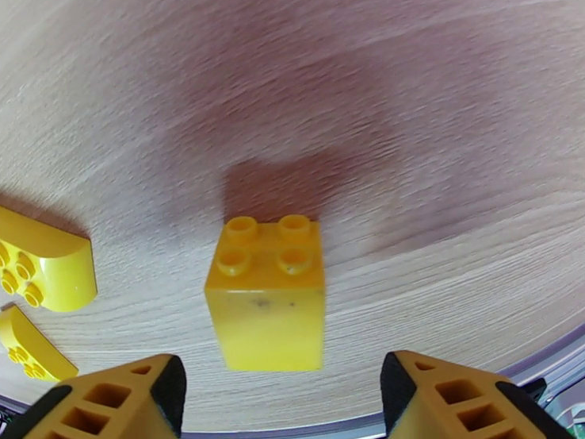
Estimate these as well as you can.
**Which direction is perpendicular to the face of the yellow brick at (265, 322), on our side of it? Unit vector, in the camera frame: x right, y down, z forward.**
[-0.03, 0.50, -0.86]

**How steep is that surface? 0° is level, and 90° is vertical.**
2°

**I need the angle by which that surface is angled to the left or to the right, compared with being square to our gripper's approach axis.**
to the left by 4°

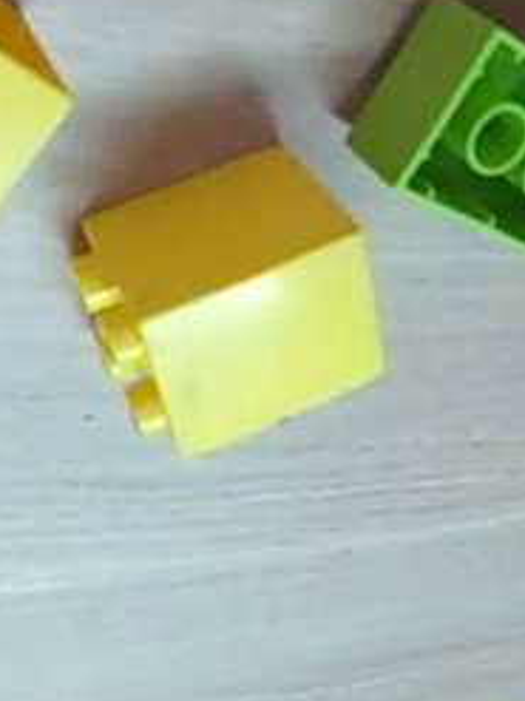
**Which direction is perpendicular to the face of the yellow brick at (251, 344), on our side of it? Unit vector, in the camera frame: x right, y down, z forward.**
[0.39, 0.56, -0.73]

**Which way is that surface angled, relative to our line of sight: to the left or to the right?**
to the right

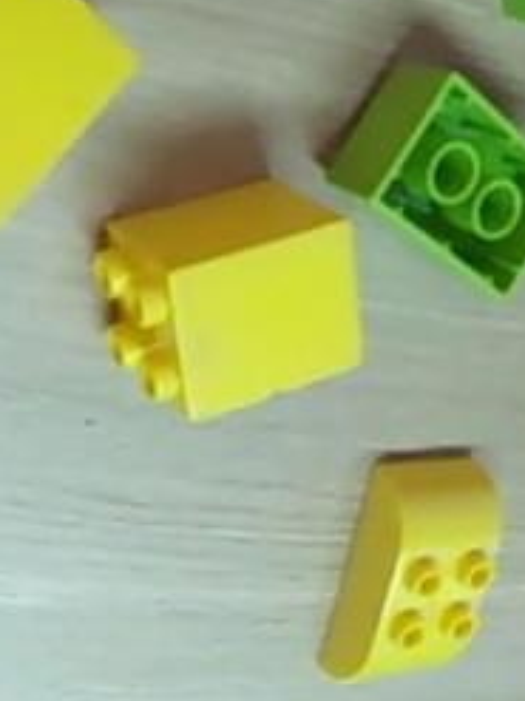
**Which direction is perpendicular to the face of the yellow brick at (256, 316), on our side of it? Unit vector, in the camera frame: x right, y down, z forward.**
[0.46, 0.35, -0.81]

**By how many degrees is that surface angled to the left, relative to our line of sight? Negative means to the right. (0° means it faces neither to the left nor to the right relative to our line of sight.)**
-29

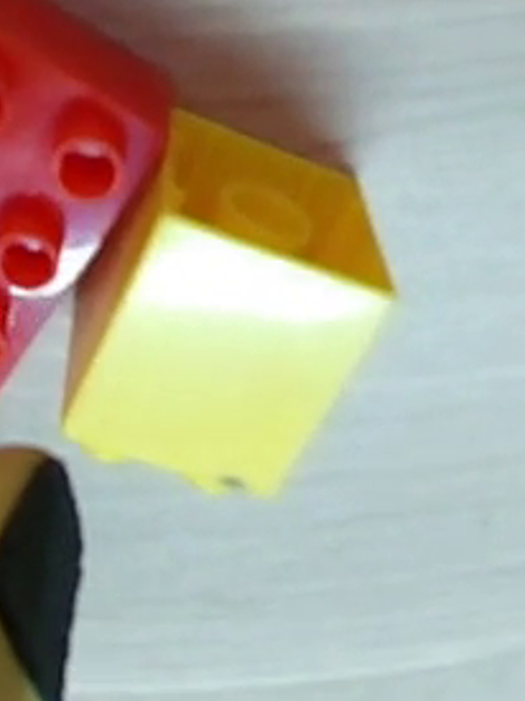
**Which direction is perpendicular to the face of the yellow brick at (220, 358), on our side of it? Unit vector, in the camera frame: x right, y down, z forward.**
[0.07, 0.60, -0.80]

